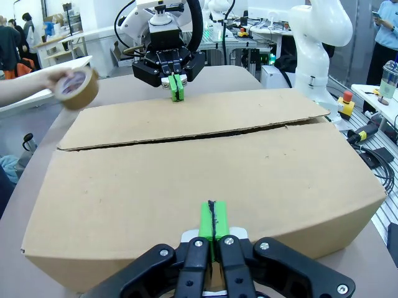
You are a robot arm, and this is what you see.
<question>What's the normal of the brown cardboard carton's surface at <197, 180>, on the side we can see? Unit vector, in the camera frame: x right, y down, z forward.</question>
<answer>(-0.04, -0.78, -0.63)</answer>
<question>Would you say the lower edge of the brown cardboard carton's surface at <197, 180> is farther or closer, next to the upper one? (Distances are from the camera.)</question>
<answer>Closer.</answer>
